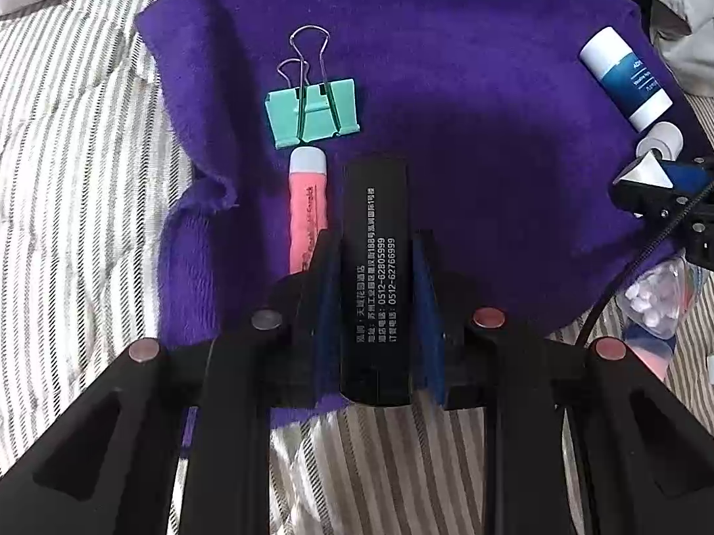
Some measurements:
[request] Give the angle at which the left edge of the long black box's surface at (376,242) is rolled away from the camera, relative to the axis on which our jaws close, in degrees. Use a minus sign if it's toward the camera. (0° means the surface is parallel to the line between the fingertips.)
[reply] -4
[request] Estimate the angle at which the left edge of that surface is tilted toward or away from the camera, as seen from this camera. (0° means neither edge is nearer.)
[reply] Toward the camera by 5°
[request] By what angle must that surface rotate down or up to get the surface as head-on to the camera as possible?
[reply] Turn it down by 18°
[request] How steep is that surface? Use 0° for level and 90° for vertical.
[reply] 7°
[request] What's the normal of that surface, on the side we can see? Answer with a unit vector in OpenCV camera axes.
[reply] x=0.04, y=-0.24, z=-0.97
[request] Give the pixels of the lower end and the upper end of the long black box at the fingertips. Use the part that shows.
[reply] (382,407) and (371,154)
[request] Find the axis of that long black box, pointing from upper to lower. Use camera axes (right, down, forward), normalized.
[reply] x=0.02, y=0.98, z=-0.21
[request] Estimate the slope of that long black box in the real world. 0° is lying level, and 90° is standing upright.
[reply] 0°
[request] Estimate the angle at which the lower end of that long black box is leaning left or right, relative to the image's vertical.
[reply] Right by 2°
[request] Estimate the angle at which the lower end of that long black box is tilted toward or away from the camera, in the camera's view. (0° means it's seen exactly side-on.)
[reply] Toward the camera by 11°
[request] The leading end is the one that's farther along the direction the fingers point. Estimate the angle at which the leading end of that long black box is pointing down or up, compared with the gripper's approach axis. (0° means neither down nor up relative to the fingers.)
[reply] Up by 44°
